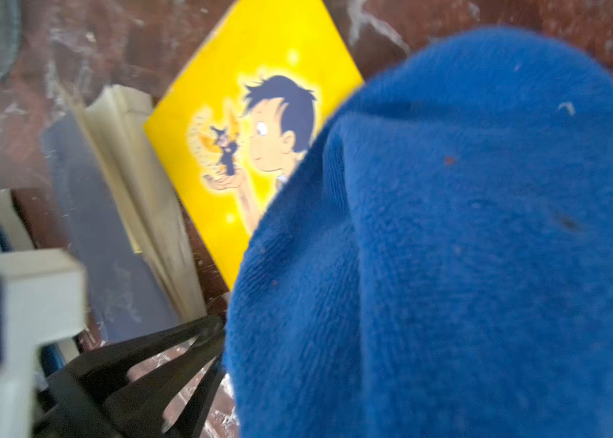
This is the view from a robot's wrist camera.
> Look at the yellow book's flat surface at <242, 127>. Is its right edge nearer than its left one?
yes
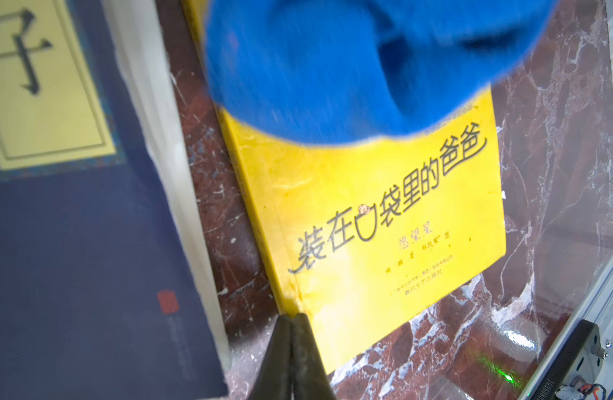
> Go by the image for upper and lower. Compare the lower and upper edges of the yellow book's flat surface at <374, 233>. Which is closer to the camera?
upper
